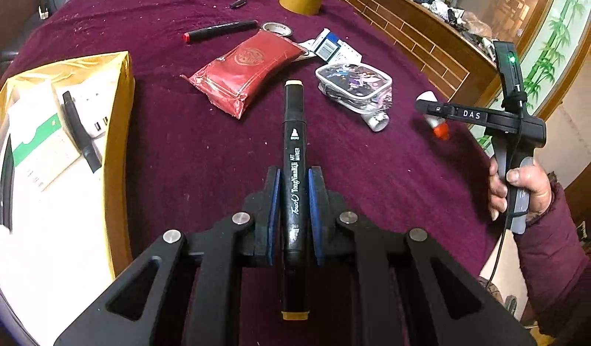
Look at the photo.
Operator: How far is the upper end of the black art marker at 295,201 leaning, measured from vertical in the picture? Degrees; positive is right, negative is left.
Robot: 0
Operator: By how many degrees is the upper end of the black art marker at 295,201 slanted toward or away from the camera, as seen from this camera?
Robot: 20° away from the camera
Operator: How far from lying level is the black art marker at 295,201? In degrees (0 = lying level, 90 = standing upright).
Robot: 7°
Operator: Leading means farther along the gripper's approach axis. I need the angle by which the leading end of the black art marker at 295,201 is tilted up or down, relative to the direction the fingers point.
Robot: 38° up
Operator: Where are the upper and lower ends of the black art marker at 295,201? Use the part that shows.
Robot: 294,79 and 296,320
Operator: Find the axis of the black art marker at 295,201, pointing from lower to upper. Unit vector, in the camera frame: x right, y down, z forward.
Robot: [-0.01, -0.93, 0.38]
